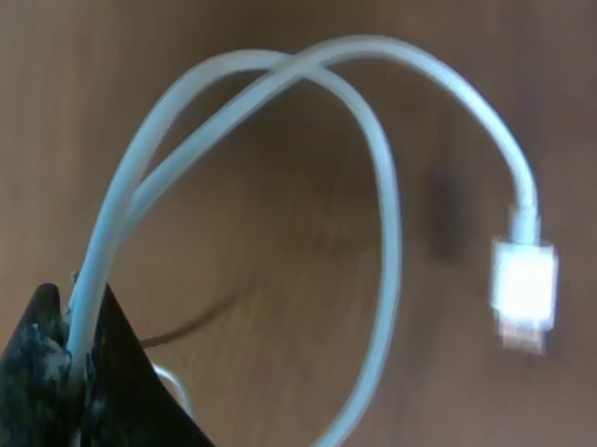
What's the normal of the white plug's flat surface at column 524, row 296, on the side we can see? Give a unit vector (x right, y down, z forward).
x=-0.40, y=-0.02, z=-0.92

